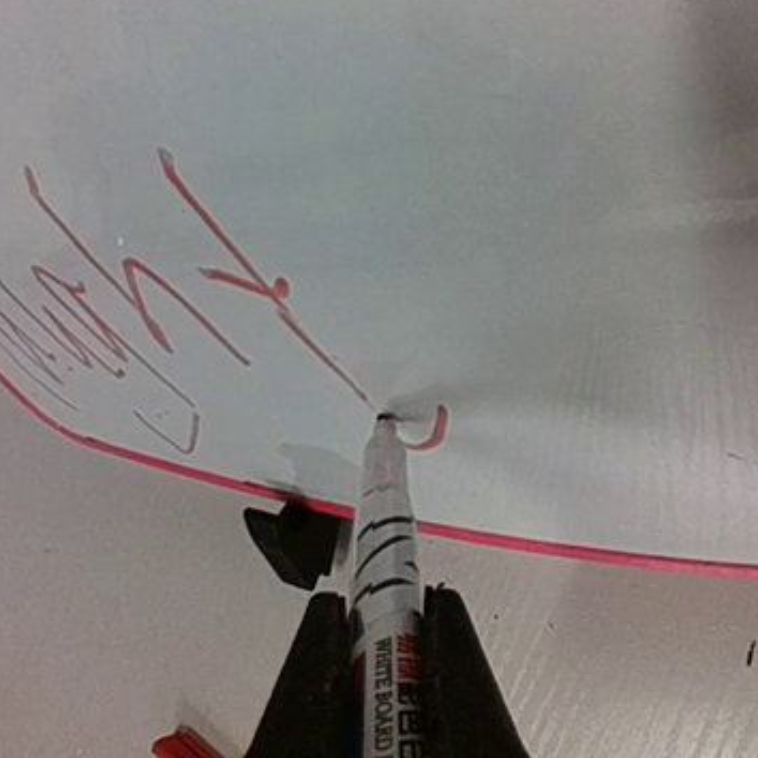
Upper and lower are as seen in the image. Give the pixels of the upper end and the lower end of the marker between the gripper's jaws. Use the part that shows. <381, 416> and <390, 757>
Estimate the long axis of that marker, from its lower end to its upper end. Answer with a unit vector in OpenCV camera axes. x=-0.01, y=-0.37, z=0.93
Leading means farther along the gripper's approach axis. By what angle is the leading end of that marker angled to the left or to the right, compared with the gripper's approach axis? 1 degree left
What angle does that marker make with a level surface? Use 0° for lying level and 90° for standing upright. 45 degrees
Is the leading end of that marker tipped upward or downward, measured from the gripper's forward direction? down
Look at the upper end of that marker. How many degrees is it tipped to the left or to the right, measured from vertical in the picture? 2 degrees left
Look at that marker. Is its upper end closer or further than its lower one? further
